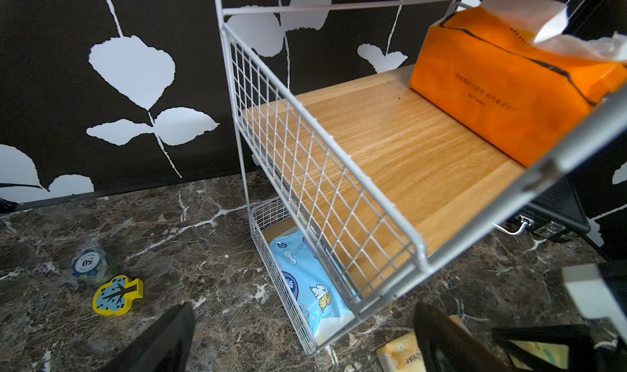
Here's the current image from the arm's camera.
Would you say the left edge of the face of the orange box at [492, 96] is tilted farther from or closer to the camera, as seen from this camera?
farther from the camera
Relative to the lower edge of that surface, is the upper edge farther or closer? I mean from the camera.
closer
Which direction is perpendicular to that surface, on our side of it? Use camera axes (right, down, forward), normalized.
x=-0.85, y=0.41, z=-0.32
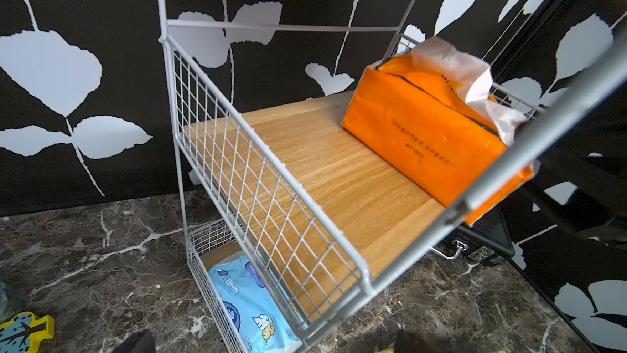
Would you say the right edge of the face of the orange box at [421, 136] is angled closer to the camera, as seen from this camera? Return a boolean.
true
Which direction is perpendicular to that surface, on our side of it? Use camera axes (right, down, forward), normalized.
x=-0.60, y=0.22, z=-0.77
